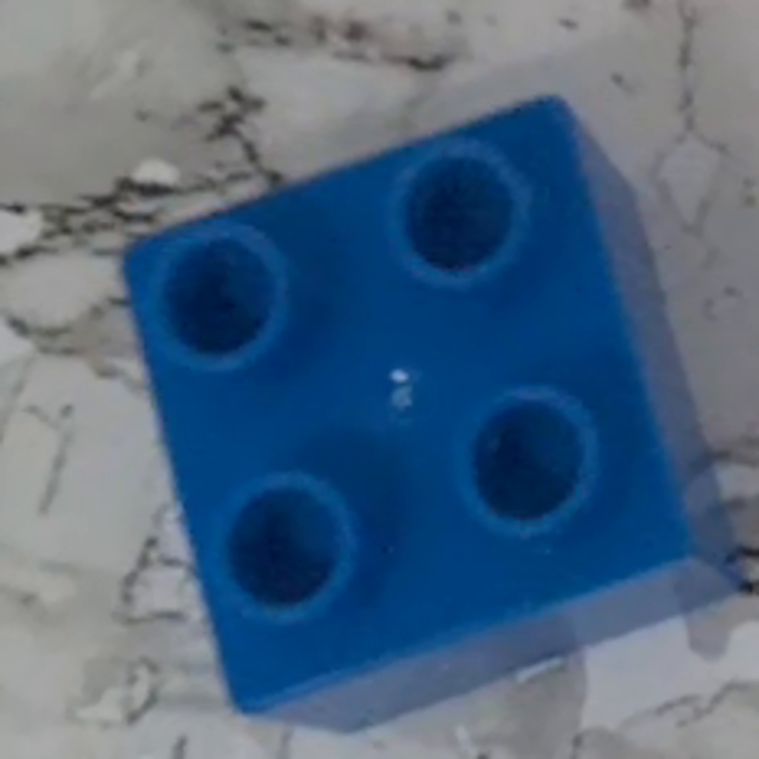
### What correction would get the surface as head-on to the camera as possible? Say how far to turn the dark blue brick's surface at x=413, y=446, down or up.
turn it 13 degrees down

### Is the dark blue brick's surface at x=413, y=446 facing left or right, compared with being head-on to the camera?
left

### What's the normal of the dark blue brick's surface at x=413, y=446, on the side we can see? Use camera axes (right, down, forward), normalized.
x=-0.32, y=-0.24, z=-0.92

